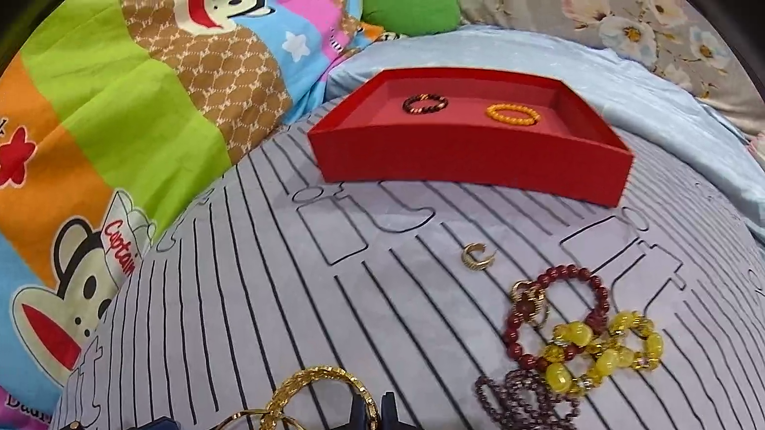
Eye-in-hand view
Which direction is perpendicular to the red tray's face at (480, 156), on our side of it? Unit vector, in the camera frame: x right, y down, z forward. x=-0.24, y=0.65, z=-0.72
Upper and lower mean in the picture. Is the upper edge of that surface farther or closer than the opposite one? Closer.
